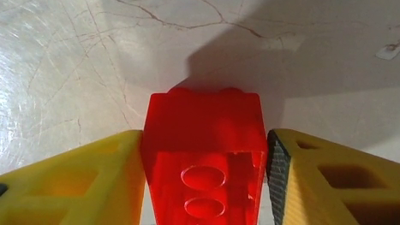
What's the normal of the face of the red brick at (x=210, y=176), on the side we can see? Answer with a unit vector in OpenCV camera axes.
[0.00, 0.74, -0.67]
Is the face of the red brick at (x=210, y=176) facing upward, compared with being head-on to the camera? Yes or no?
no
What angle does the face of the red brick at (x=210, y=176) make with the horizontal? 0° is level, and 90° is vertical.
2°
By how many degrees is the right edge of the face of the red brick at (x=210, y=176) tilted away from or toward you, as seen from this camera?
3° away
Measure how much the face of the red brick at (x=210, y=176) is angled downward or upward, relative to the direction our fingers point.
6° down
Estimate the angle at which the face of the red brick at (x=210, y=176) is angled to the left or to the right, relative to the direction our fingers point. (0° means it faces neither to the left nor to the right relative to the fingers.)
1° right
